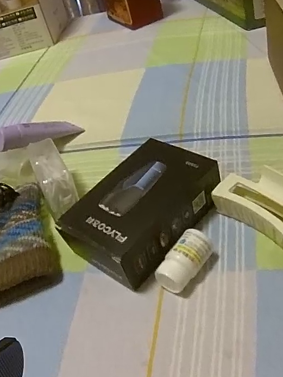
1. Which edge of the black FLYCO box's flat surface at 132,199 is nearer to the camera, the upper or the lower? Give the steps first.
Normal (right, down, forward): x=-0.22, y=-0.72, z=-0.65
Result: The lower edge.
